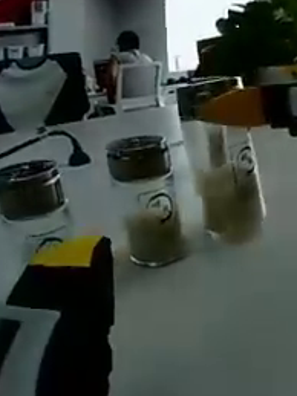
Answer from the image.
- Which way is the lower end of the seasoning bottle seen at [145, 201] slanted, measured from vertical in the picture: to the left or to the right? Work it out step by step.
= Ends: lower [161, 265]; upper [133, 136]
Result: To the right.
